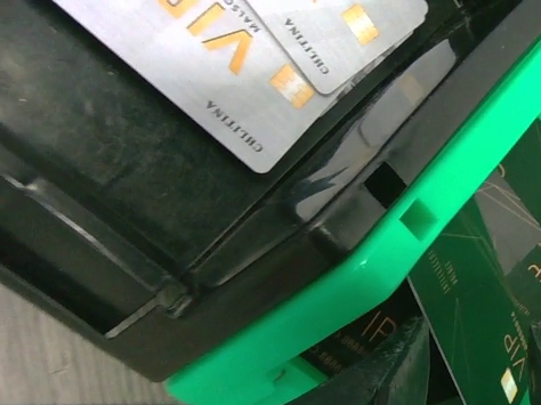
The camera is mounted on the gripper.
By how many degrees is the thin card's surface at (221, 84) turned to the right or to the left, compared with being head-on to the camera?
10 degrees to the right

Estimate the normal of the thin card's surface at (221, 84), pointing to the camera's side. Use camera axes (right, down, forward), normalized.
x=0.23, y=-0.06, z=-0.97

